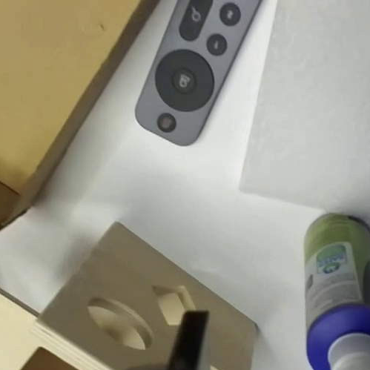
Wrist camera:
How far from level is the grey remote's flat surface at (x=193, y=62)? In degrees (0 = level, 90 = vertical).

0 degrees

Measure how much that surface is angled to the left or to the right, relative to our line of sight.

to the left by 9 degrees

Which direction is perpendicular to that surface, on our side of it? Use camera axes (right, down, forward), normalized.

(-0.17, 0.33, -0.93)

